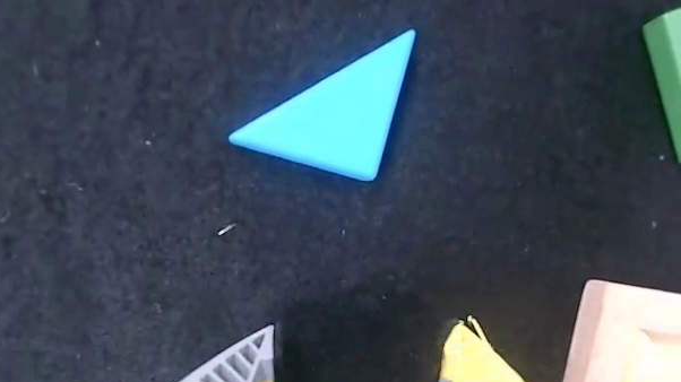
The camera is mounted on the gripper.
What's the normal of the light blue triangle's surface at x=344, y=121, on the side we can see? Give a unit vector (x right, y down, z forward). (0.11, -0.15, -0.98)
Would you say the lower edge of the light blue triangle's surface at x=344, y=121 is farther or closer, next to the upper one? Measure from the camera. closer
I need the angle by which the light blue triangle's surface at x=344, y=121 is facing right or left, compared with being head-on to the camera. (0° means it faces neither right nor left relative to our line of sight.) 7° right
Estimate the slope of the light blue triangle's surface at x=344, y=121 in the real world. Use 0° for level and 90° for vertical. 6°
